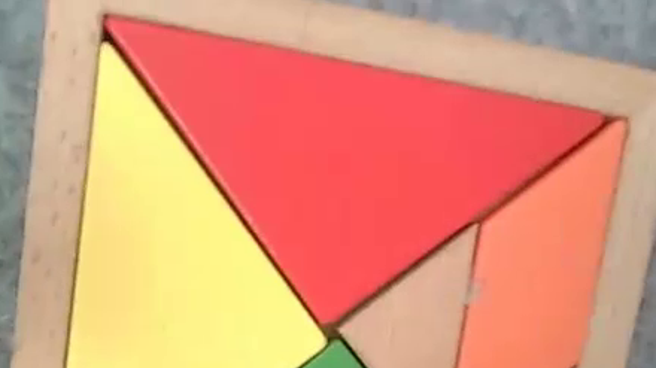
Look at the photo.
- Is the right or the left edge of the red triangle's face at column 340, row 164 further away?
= the right edge
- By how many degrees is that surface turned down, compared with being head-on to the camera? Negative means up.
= -10
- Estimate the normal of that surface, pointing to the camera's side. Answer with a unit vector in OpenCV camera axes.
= [0.14, -0.15, -0.98]
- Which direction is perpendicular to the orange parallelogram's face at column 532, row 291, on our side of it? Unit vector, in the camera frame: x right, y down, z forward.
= [0.15, -0.14, -0.98]
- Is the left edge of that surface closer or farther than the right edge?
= closer
